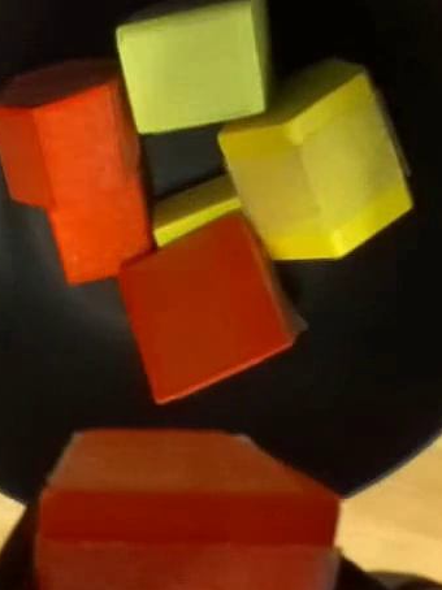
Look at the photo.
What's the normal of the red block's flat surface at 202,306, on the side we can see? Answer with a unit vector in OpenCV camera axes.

[-0.30, -0.01, -0.96]

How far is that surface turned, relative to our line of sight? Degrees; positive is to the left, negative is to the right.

18

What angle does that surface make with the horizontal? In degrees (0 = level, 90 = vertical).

34°

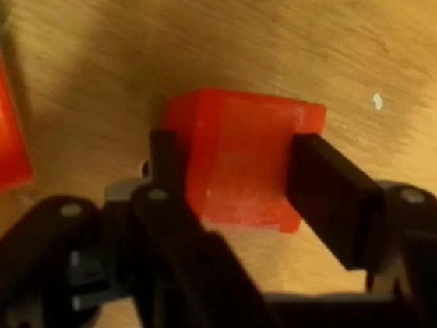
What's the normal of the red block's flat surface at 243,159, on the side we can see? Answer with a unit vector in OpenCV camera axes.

[0.31, 0.21, -0.93]

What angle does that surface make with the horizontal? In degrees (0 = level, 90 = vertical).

4°

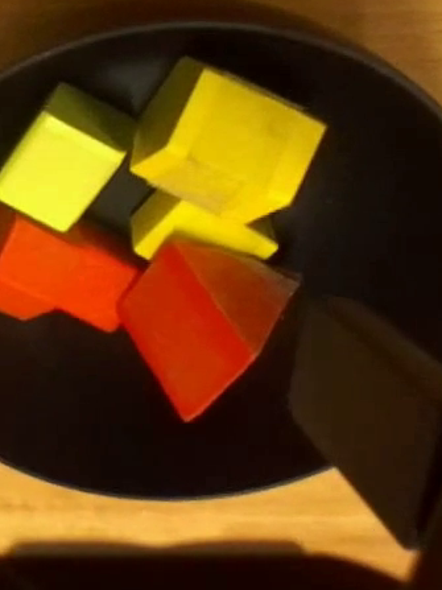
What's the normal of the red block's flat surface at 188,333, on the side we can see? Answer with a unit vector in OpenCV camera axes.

[-0.75, 0.01, -0.66]

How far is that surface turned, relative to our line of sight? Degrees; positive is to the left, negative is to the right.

50

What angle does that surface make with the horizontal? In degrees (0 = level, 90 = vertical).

63°

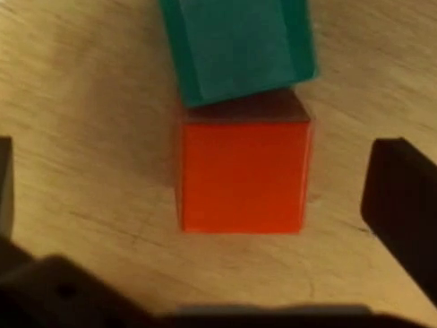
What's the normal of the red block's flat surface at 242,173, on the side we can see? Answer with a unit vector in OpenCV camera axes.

[0.11, 0.47, -0.88]

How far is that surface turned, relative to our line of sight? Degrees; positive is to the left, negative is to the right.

-9

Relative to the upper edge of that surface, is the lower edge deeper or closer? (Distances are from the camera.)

Deeper

